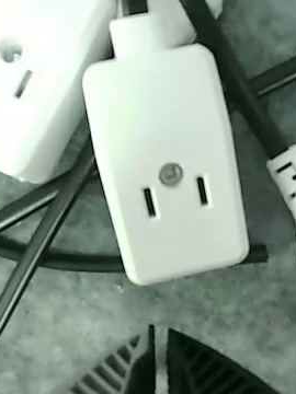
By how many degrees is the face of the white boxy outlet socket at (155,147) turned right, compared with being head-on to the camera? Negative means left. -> 3
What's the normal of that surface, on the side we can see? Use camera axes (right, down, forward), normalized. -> [0.03, 0.16, -0.99]
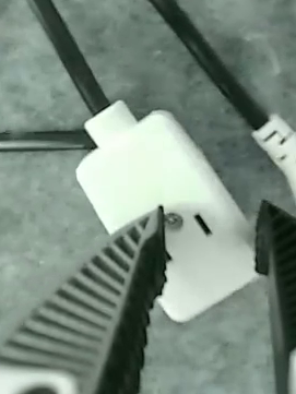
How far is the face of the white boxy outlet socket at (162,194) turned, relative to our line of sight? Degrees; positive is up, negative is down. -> -13
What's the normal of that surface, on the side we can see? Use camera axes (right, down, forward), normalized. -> [-0.18, 0.22, -0.96]
